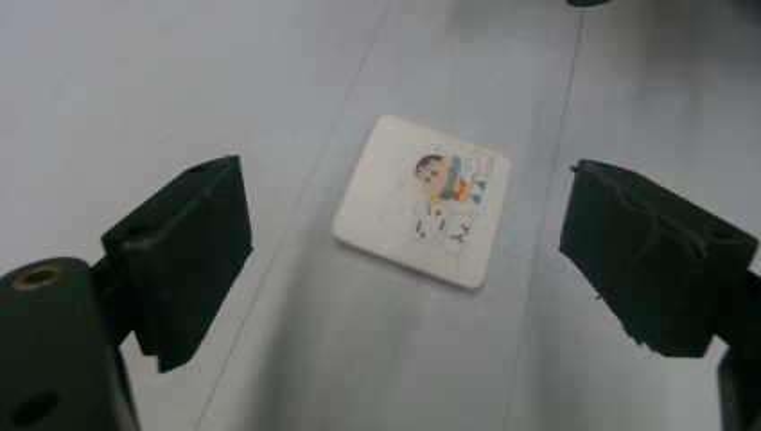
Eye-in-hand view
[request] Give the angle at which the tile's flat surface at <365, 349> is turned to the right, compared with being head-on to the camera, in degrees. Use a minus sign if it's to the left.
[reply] 3
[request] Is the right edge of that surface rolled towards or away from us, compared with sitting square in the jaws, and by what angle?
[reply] 6° away
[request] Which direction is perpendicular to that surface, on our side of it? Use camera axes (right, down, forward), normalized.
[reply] x=0.10, y=-0.36, z=-0.93
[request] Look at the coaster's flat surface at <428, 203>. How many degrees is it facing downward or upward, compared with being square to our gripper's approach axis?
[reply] 39° up
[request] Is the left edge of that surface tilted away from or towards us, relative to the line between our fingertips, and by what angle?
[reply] 4° towards
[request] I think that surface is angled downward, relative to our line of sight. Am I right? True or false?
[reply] false
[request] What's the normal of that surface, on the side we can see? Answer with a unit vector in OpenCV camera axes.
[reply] x=0.07, y=-0.37, z=-0.93
